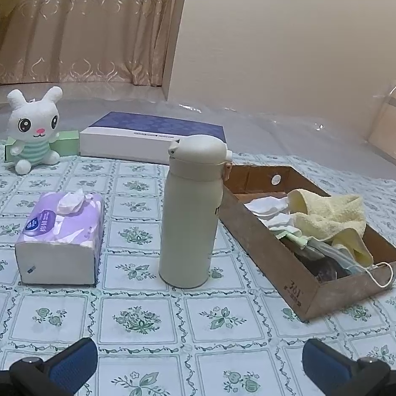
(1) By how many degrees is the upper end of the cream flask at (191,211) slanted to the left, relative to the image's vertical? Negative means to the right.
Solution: -7
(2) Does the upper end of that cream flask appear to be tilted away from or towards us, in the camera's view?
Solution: Towards
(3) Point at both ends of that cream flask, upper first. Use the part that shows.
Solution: (201,134) and (181,288)
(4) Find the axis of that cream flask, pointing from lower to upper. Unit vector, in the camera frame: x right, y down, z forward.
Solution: x=0.12, y=-0.92, z=-0.38
